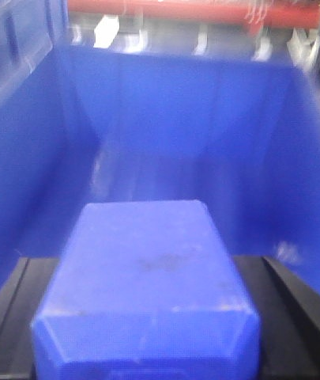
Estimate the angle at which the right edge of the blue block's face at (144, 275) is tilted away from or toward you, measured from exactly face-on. 5 degrees toward me
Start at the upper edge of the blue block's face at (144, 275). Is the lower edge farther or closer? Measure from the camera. closer
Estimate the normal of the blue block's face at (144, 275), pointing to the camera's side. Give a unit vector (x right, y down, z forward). x=-0.03, y=-0.92, z=-0.40
